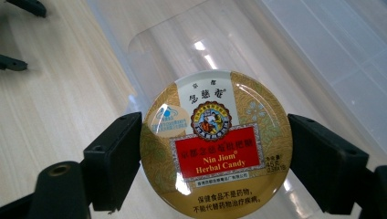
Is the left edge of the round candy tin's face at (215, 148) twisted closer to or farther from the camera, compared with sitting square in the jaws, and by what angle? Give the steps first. Normal (right, down, forward): (-0.02, -0.04, -1.00)
Line between the fingertips: (1.00, 0.01, 0.01)
Result: Farther by 2°
